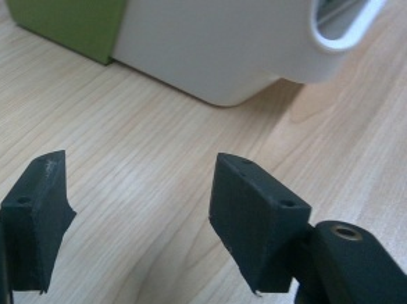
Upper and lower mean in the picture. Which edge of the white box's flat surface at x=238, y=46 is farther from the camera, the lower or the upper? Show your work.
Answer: Normal (right, down, forward): (-0.54, 0.60, -0.59)
Result: The lower edge.
